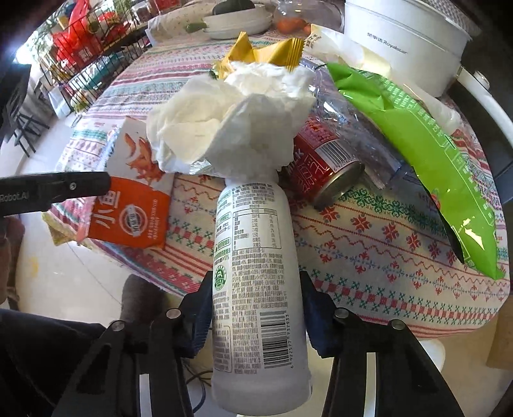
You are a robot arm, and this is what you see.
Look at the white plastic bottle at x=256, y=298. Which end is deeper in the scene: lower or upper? The upper end.
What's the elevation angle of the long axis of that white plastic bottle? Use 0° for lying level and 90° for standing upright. 14°.
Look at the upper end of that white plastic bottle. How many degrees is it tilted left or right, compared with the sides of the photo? 3° left.
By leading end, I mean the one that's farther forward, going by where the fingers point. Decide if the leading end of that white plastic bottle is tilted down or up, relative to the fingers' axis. Up.
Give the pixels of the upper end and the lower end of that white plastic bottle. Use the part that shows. x=250, y=178 and x=263, y=415
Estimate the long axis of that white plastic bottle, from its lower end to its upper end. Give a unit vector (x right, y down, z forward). x=-0.05, y=-0.80, z=0.60
